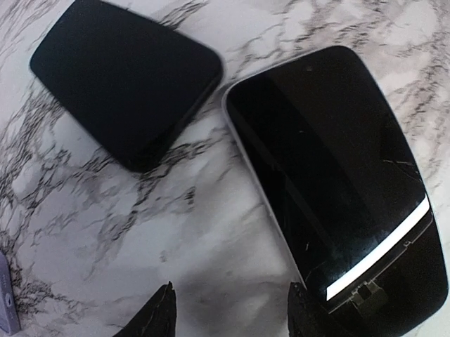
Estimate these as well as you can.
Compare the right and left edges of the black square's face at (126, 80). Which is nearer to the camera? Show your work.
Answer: Normal (right, down, forward): (-0.14, -0.09, -0.99)
Result: right
